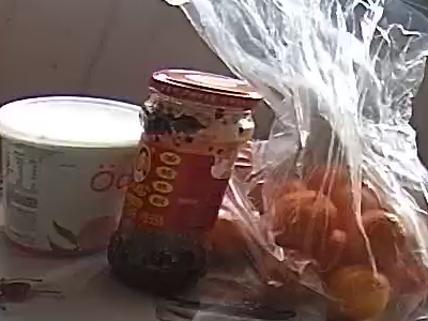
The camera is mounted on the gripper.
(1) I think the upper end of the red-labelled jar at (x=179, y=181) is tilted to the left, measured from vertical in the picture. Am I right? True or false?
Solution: false
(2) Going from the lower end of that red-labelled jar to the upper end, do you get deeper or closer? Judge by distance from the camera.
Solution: closer
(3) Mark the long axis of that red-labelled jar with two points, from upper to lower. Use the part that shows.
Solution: (x=214, y=74) and (x=150, y=291)
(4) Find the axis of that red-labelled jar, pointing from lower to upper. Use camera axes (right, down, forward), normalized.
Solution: x=0.25, y=-0.93, z=-0.27
